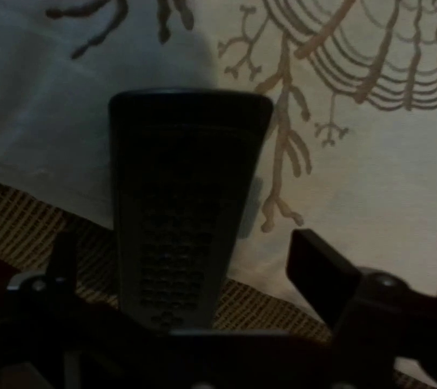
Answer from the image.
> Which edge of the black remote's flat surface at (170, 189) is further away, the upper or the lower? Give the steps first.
Normal (right, down, forward): (0.10, 0.60, -0.79)
Result: lower
